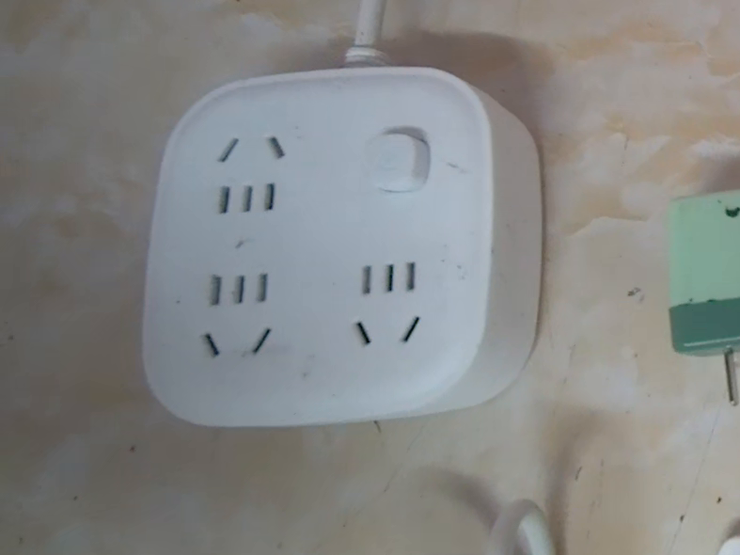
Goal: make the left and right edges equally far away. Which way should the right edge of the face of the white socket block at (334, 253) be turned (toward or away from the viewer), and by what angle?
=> Turn it away from the viewer by 41 degrees.
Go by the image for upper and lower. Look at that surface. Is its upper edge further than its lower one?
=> Yes.
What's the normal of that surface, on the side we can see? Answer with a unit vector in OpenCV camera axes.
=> (-0.63, -0.14, -0.77)
